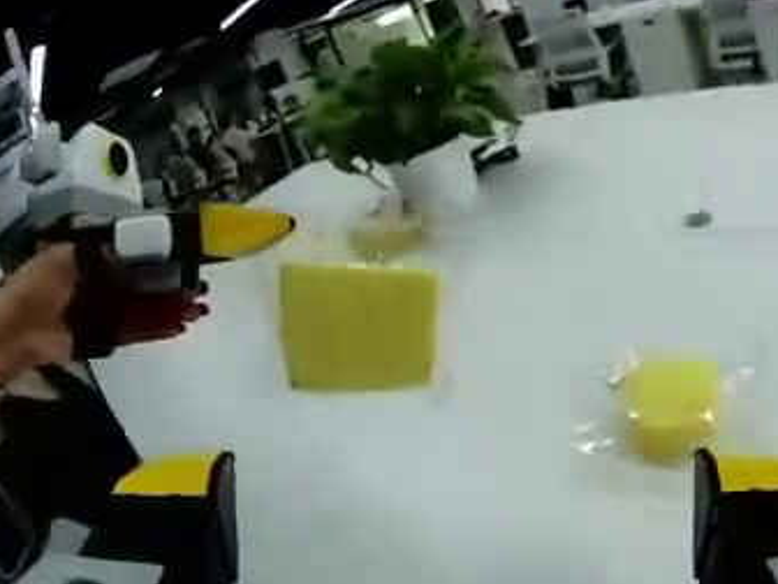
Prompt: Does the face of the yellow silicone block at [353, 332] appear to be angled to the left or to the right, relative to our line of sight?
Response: Left

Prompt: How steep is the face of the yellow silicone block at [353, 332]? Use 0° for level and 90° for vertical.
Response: 62°

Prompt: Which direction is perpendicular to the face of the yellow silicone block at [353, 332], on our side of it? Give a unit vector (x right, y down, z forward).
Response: x=-0.14, y=0.03, z=-0.99

